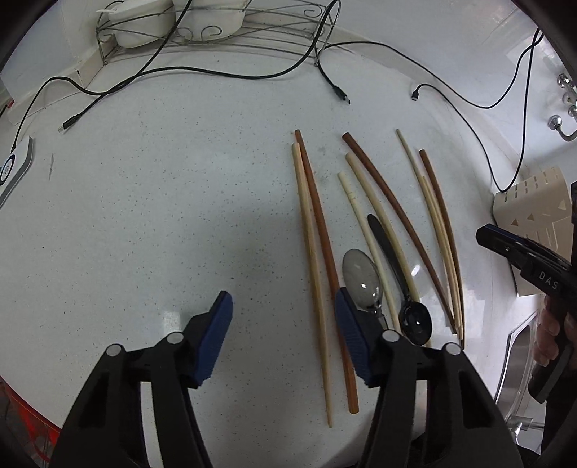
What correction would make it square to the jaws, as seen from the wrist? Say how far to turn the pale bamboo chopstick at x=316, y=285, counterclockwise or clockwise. turn it 8 deg clockwise
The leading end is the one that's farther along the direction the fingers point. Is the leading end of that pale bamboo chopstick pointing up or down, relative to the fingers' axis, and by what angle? 65 deg up
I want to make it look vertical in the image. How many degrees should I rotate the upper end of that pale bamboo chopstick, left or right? turn it 7 deg right
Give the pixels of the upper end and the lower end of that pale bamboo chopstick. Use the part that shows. x=295, y=143 and x=330, y=427
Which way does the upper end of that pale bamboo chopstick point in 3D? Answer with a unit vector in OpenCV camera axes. [-0.12, -0.97, 0.19]
